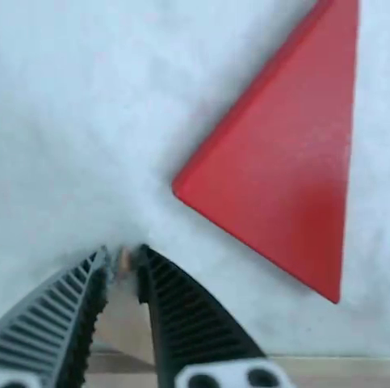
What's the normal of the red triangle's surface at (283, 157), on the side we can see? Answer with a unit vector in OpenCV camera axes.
(0.17, 0.37, -0.91)
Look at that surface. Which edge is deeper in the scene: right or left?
Right.
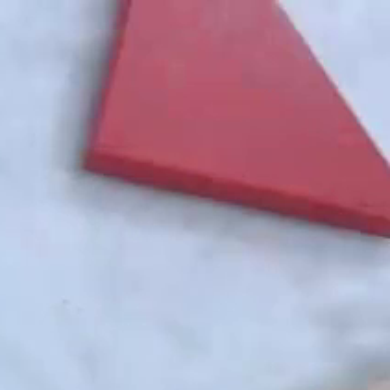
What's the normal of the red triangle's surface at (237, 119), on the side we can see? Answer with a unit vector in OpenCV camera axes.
(0.32, -0.28, -0.91)
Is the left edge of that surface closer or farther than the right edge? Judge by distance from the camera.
Closer.
